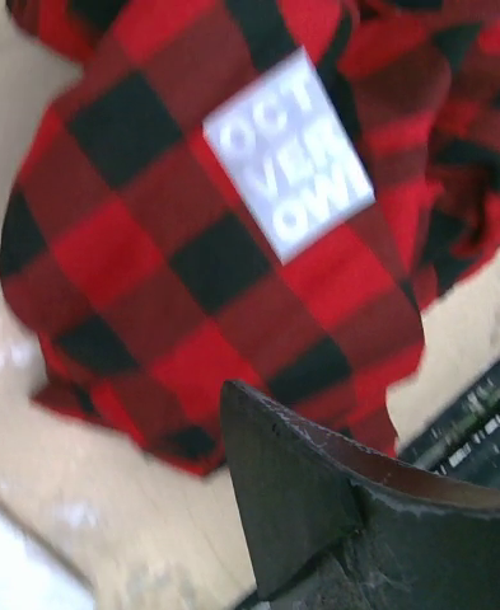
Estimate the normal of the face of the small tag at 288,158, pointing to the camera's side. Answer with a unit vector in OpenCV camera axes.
x=0.36, y=0.34, z=-0.87
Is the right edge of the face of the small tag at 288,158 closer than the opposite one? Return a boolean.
false
